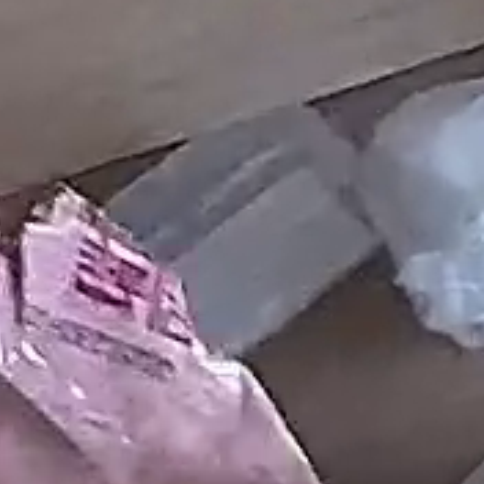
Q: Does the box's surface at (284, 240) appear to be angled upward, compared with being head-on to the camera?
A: Yep.
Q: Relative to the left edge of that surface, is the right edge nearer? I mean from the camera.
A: Yep.
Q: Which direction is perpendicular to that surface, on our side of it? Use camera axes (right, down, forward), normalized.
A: (-0.42, -0.66, -0.63)
